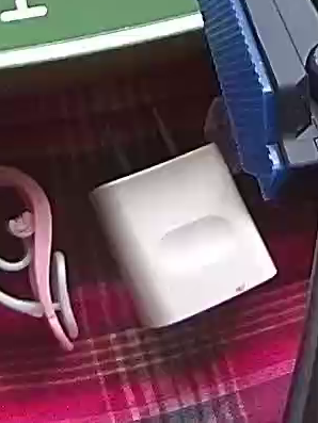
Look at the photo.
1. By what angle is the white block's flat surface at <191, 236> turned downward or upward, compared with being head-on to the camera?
2° upward.
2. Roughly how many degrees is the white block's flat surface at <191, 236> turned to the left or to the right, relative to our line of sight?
17° to the right.
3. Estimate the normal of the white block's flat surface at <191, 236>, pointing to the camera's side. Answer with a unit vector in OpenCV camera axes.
x=0.25, y=-0.07, z=-0.97
